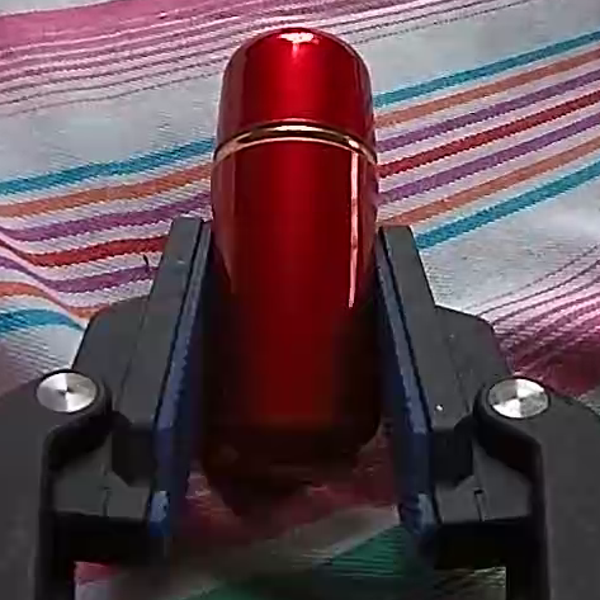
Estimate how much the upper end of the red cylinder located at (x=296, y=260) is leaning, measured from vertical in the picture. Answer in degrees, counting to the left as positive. -2
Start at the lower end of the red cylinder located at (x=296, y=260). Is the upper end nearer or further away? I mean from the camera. Further away
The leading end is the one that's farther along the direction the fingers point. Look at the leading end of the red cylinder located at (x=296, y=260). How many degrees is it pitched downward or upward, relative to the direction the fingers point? Up by 39°
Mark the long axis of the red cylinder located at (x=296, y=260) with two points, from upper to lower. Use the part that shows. (x=302, y=27) and (x=288, y=491)
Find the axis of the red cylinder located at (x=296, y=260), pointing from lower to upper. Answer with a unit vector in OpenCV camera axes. x=0.03, y=-0.96, z=0.28
